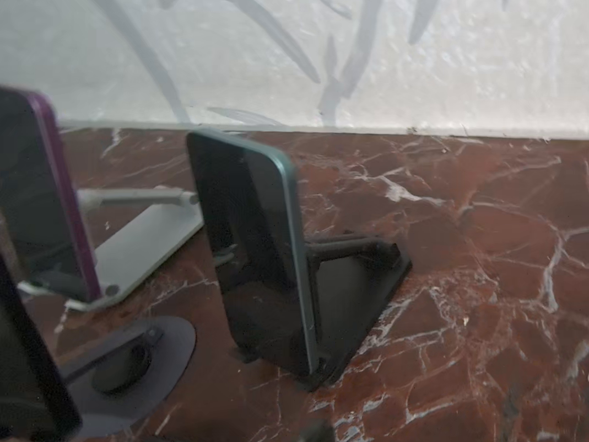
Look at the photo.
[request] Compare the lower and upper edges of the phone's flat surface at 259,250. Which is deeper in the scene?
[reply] Lower.
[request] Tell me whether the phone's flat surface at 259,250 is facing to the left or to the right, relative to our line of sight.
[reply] Left.
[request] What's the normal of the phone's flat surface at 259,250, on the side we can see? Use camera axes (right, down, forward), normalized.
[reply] [-0.72, 0.37, -0.59]
